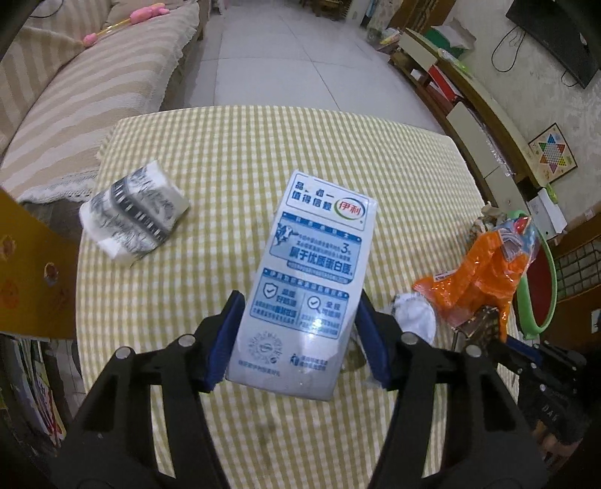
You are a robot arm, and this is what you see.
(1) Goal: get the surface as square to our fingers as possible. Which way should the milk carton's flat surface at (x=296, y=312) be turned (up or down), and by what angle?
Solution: Turn it 36 deg down
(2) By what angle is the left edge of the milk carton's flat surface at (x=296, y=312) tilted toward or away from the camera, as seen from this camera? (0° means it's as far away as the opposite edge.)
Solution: 7 deg toward
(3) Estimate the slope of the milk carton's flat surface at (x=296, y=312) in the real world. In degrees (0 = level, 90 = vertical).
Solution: 5 deg
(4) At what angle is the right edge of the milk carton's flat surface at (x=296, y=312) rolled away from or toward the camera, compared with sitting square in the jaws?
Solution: 7 deg away
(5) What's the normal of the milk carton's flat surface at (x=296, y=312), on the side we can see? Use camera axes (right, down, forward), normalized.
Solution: x=0.14, y=-0.32, z=-0.94
